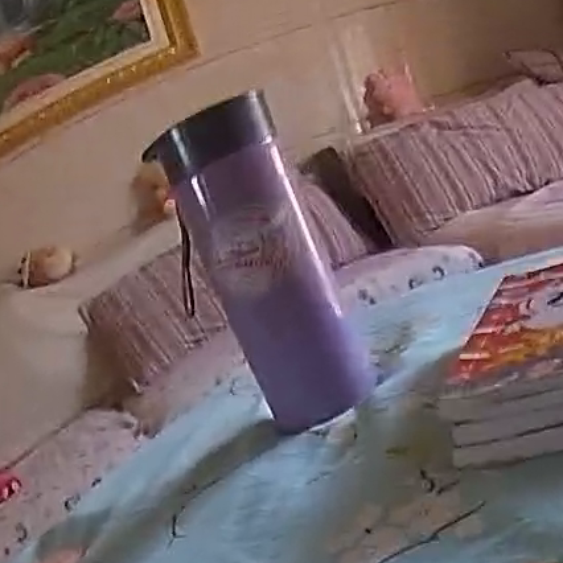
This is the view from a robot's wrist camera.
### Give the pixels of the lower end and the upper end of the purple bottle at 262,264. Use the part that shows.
329,420 and 202,109

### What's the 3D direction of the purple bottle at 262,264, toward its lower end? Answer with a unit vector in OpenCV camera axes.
[0.41, 0.91, 0.02]

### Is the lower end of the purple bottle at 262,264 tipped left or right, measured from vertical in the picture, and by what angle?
22° right.

